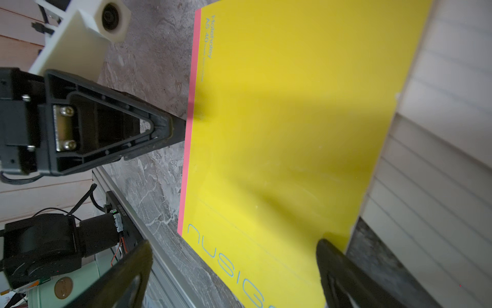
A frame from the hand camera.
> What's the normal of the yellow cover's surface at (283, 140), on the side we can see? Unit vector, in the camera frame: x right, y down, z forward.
(-0.61, 0.11, -0.78)
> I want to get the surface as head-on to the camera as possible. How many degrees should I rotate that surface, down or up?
turn it 3 deg up
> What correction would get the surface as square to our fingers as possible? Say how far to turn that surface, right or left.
turn it 42 deg right
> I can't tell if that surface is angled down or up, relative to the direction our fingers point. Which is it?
up
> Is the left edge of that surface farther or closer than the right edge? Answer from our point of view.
farther
